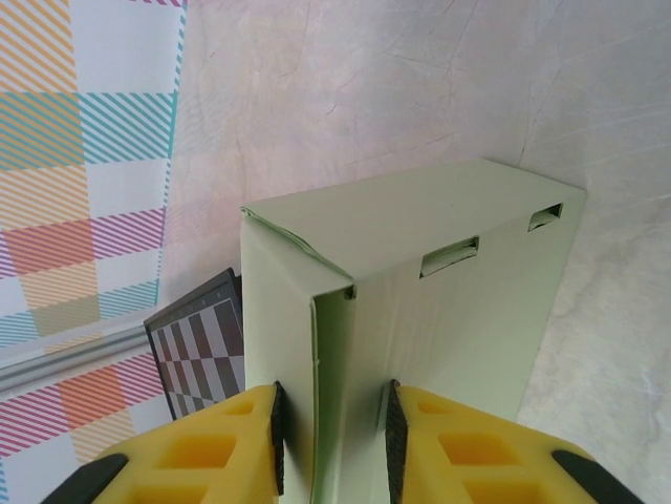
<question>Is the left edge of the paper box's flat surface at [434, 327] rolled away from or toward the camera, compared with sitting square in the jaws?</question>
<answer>Toward the camera</answer>
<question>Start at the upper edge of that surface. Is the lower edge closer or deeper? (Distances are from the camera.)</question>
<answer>Deeper</answer>
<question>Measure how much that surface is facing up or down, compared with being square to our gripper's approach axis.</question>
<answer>1° down</answer>
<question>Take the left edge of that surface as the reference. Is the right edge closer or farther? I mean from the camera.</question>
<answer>Farther</answer>
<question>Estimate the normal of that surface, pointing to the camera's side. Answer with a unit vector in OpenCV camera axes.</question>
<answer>x=0.64, y=0.34, z=-0.69</answer>
